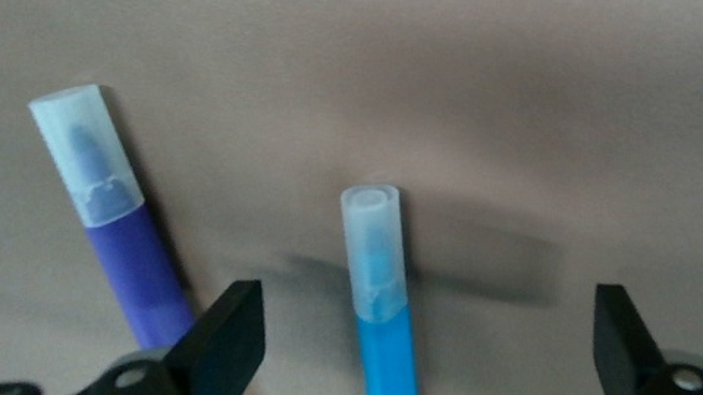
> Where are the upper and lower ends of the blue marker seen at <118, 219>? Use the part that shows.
<64, 90> and <171, 345>
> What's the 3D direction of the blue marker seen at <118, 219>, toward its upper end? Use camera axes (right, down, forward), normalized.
(-0.30, -0.89, -0.33)
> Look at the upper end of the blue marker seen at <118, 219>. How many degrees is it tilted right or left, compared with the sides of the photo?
left by 23 deg
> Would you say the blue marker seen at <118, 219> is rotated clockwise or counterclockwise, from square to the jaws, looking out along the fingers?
counterclockwise
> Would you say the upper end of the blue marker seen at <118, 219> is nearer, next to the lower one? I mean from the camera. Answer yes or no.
yes
